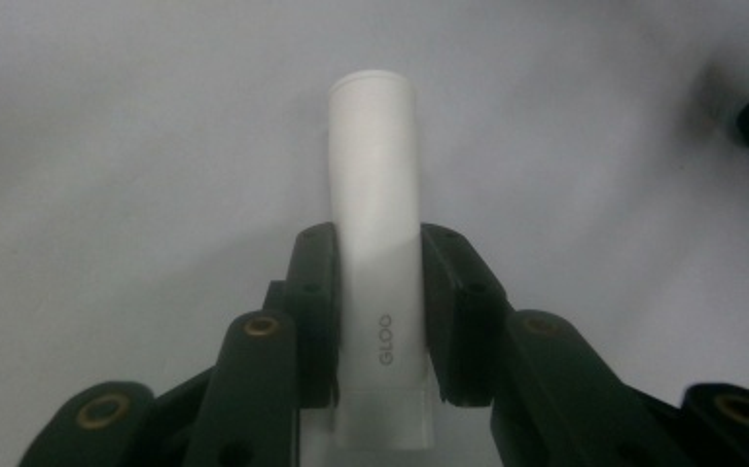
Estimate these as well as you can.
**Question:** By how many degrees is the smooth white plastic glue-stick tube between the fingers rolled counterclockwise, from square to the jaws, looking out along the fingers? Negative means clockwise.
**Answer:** 1

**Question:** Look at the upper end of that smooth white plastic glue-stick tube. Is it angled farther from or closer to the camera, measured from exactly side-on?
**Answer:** farther from the camera

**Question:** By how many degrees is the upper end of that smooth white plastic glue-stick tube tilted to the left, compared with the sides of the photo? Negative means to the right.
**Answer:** 2

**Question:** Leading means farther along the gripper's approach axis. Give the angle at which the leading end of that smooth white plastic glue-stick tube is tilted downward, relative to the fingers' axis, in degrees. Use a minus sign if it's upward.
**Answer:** -62

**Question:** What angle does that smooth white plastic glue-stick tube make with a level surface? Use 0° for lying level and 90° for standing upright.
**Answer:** 8 deg

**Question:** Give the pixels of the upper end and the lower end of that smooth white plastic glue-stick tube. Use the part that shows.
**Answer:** [372, 70] and [386, 450]

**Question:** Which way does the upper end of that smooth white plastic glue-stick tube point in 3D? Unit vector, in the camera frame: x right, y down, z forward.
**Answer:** (-0.03, -0.98, 0.17)

